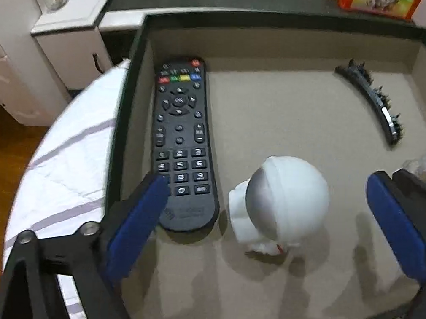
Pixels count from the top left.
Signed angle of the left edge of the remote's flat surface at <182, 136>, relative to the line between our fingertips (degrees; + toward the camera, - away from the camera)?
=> 5
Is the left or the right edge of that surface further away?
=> Left
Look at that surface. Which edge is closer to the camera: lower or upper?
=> Lower
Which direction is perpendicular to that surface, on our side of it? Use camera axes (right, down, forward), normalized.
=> [-0.07, -0.41, -0.91]
